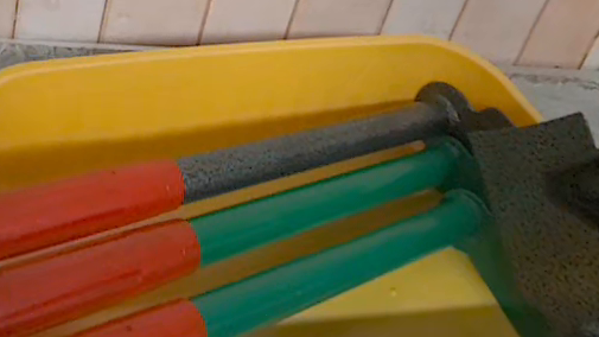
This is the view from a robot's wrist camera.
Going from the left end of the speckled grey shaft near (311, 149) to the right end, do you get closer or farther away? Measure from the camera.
farther away
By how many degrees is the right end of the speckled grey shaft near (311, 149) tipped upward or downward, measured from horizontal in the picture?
14° upward
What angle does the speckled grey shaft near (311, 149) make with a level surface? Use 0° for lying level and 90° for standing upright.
9°
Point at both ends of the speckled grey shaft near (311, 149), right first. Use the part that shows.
(446, 115) and (182, 182)
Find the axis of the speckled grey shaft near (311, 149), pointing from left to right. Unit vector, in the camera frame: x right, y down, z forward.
(0.70, -0.19, 0.69)
